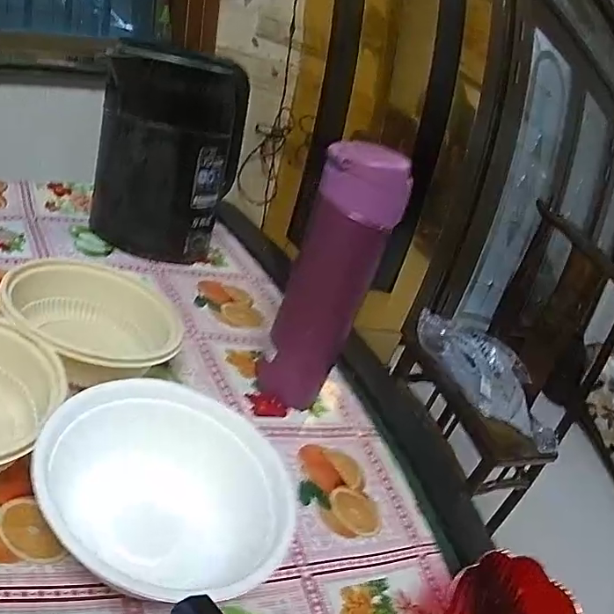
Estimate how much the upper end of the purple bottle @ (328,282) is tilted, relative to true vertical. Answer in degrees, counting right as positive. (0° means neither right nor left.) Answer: -3
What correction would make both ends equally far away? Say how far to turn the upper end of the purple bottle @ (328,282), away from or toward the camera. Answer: Turn it away from the camera by 21 degrees.
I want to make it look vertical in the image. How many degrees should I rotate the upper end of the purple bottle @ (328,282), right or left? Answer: Turn it left by 18 degrees.
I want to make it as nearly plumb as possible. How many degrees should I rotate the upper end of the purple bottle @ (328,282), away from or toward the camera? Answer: Turn it toward the camera by 1 degree.
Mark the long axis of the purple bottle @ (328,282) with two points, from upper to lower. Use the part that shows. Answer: (365,136) and (273,424)
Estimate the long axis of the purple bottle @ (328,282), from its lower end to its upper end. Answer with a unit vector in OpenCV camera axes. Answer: x=0.34, y=-0.86, z=-0.39
